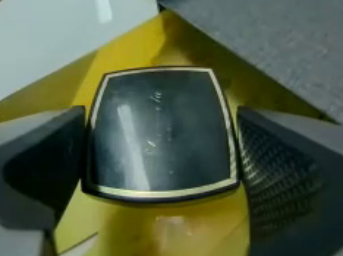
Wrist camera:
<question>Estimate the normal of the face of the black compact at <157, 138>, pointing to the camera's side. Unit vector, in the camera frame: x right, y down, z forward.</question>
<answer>(0.01, -0.18, -0.98)</answer>
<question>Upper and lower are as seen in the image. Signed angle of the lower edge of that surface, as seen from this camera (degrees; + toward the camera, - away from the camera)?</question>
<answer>8</answer>
